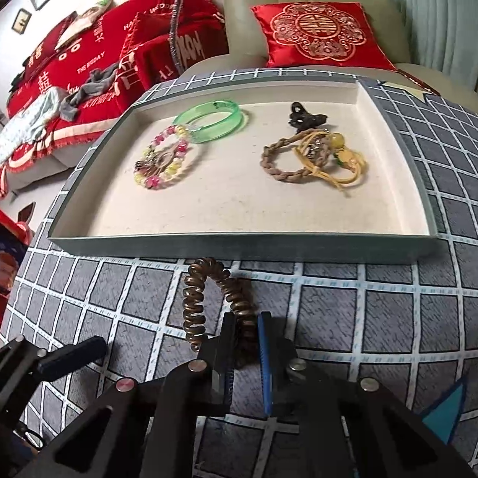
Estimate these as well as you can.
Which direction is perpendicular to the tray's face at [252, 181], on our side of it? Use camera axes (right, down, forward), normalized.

x=-0.20, y=-0.50, z=-0.84

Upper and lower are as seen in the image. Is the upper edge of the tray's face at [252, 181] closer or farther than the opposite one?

Farther.

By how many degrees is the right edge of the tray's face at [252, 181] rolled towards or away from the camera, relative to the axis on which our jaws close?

10 degrees towards the camera.

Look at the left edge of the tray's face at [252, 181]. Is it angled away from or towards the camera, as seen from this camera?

Away from the camera.

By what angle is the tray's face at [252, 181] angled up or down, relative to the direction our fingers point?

40 degrees up.

